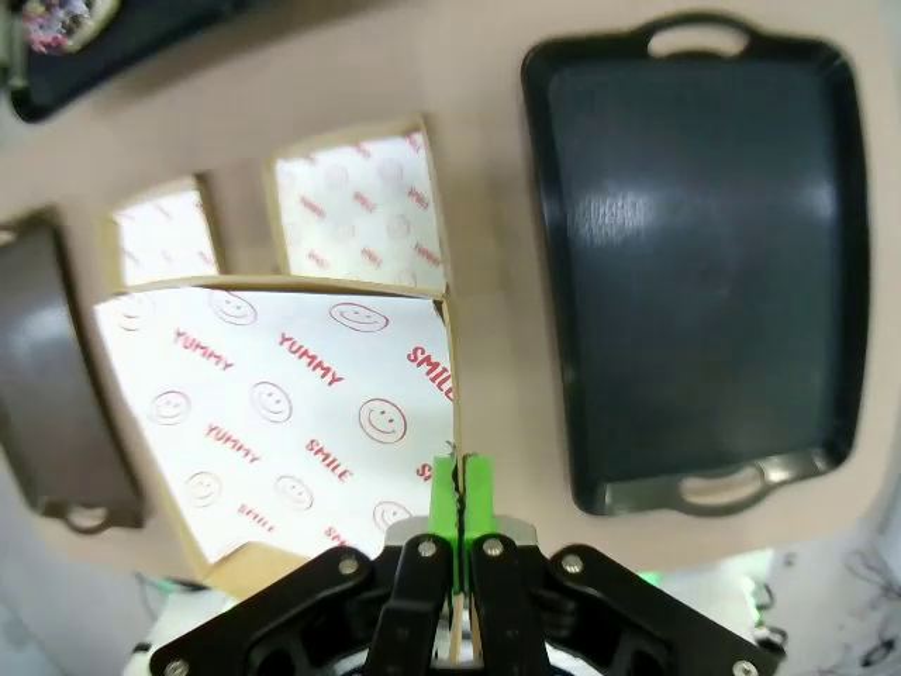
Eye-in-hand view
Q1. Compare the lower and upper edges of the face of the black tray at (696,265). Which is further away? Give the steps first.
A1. Normal (right, down, forward): x=-0.11, y=0.29, z=-0.95
Result: Lower

